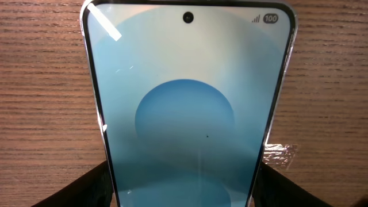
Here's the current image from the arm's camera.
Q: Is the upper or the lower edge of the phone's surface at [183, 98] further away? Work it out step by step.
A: Normal (right, down, forward): x=0.00, y=0.37, z=-0.93
Result: lower
